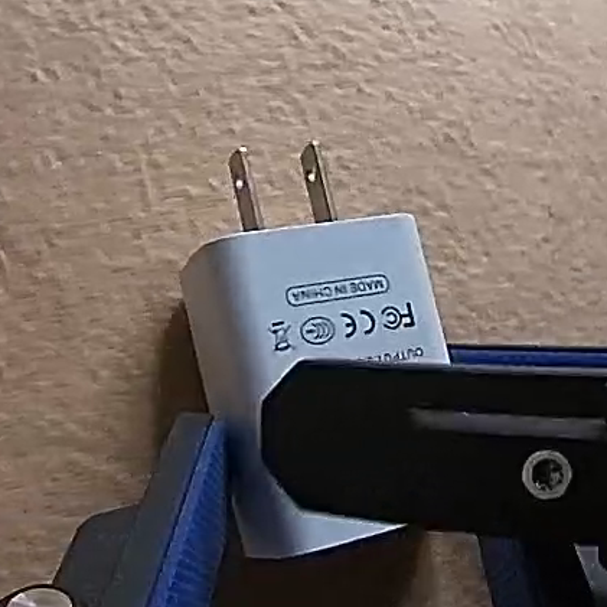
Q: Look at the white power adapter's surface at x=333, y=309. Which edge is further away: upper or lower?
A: Upper
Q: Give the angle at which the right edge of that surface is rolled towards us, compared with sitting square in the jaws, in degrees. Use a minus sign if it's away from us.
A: -20
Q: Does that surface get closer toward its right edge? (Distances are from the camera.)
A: No
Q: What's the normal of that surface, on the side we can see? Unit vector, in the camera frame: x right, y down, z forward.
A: x=0.30, y=-0.20, z=-0.93
